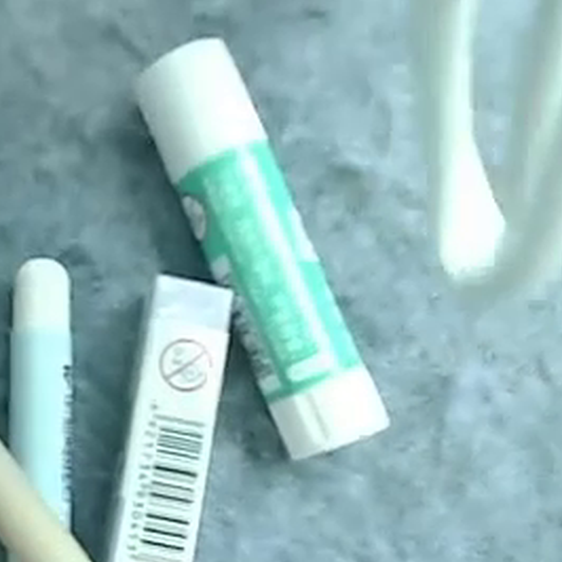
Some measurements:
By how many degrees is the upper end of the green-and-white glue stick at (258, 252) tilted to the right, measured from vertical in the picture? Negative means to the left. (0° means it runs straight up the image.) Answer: -24
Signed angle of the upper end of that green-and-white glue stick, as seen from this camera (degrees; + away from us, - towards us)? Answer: 8
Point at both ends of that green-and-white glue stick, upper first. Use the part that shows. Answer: (168, 53) and (346, 445)
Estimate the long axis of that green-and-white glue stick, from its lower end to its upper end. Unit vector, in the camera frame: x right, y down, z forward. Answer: x=-0.42, y=-0.90, z=0.09
